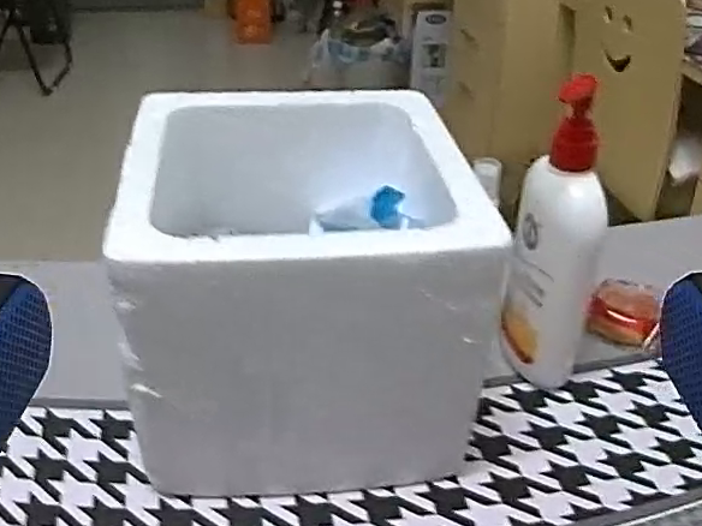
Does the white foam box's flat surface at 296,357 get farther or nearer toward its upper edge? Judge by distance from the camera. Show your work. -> Normal (right, down, forward): x=0.15, y=0.57, z=-0.81
Result: Nearer.
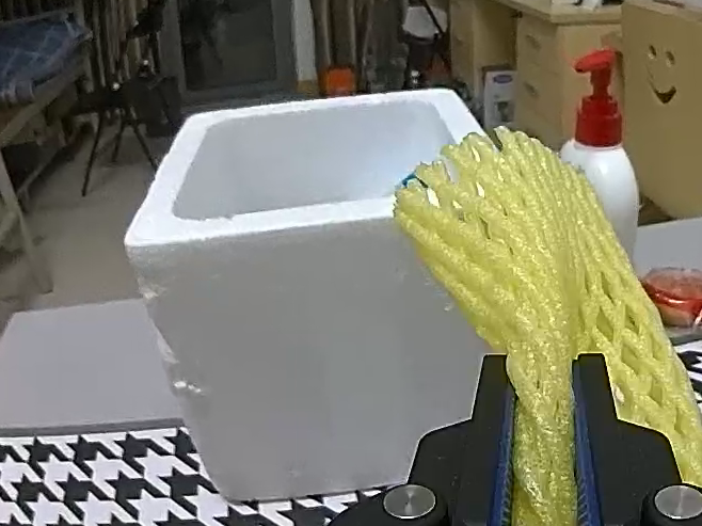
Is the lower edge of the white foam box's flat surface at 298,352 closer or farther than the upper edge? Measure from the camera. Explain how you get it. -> Normal (right, down, forward): x=0.06, y=0.50, z=-0.86
Result: Farther.
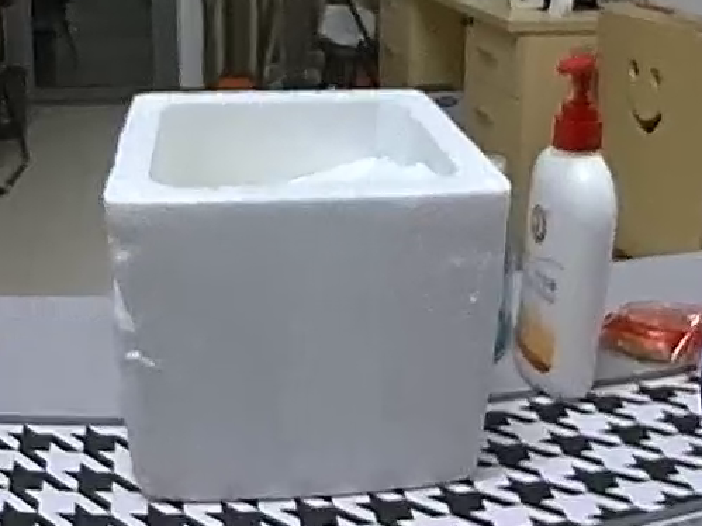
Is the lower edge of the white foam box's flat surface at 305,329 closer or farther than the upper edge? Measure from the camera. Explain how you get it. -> Normal (right, down, forward): x=0.16, y=0.42, z=-0.89
Result: Farther.
